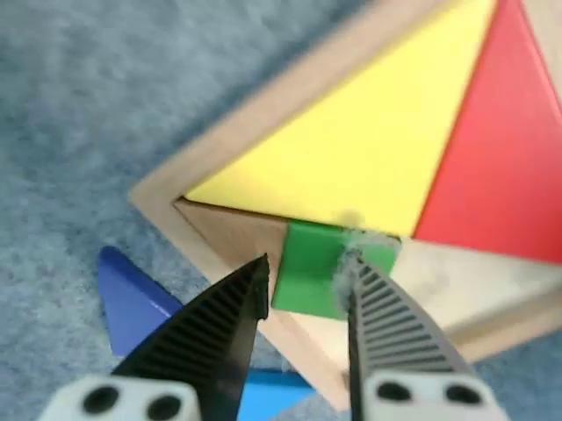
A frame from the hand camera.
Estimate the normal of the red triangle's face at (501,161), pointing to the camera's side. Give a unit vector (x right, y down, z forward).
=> x=-0.05, y=0.48, z=-0.88
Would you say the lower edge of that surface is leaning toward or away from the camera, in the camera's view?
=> away
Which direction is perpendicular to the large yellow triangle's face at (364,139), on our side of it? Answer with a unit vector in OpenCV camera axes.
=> x=-0.05, y=0.48, z=-0.88
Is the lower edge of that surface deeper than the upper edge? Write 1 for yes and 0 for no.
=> 1
